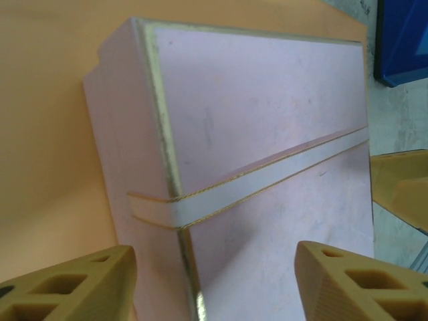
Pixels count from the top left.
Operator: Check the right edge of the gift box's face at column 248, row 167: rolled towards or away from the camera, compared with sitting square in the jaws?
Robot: away
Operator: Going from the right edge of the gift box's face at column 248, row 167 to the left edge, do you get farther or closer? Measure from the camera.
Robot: closer
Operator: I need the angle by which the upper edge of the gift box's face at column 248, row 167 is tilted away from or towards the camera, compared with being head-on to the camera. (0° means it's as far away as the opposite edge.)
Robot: 4° towards
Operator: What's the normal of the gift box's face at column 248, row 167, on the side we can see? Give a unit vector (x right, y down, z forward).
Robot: (0.64, 0.03, -0.77)
